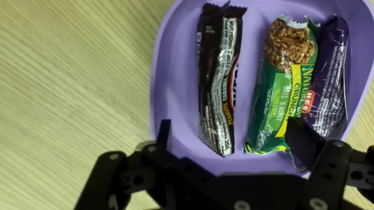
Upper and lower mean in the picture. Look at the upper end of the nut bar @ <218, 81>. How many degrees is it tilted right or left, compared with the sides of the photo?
right by 3 degrees
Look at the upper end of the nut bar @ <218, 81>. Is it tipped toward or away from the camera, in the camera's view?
toward the camera
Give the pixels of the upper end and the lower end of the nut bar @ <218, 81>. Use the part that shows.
<221, 2> and <214, 155>
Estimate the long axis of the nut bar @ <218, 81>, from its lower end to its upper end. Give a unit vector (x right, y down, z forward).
x=0.00, y=-0.95, z=-0.30
